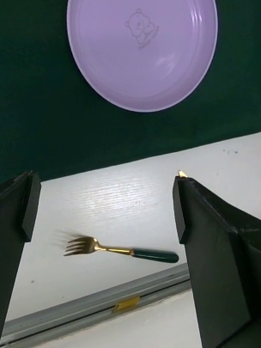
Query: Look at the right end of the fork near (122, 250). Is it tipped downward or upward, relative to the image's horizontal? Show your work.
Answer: Ends: right (178, 259); left (66, 242)
Result: down
